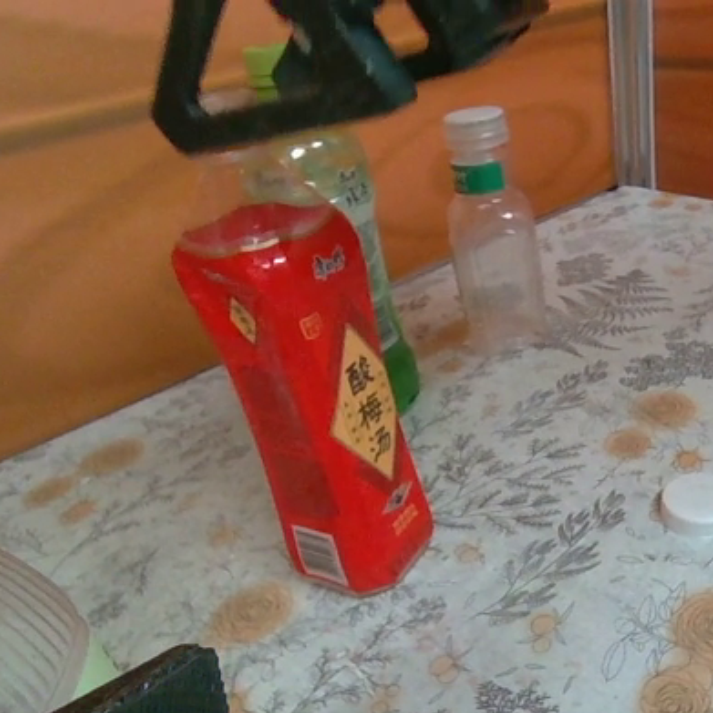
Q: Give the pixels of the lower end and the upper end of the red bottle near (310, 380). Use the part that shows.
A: (378, 590) and (237, 150)
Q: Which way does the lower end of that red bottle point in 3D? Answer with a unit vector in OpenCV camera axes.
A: x=0.23, y=0.89, z=0.41
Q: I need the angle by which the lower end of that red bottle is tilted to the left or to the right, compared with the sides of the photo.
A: Right by 18 deg.
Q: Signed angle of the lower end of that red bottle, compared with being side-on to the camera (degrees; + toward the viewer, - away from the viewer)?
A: -27
